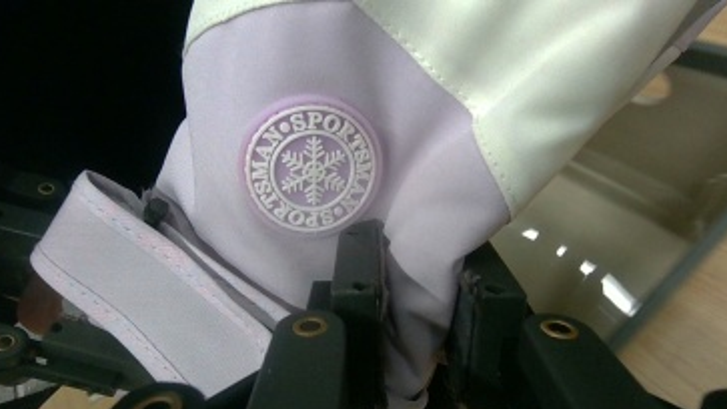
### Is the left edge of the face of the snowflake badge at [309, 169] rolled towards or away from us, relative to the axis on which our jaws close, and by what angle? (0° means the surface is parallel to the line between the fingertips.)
4° away

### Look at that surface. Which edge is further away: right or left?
left

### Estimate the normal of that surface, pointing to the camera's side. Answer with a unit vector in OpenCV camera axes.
[-0.08, 0.19, -0.98]

